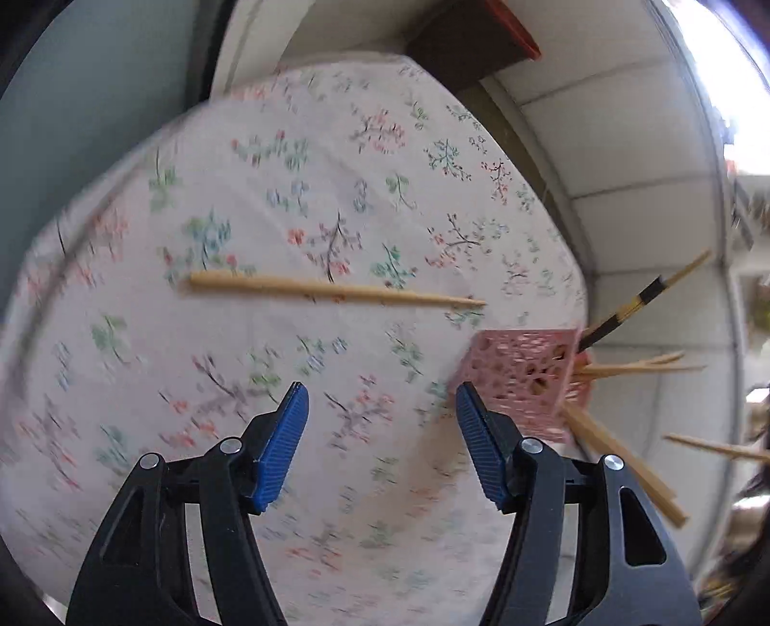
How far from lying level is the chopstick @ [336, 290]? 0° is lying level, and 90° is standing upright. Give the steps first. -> Ends: left [188, 279]; right [485, 305]
Axis, right to left (right, down, forward): [-0.82, -0.04, -0.57]
Up: [0.57, -0.01, -0.82]
Result: 0°
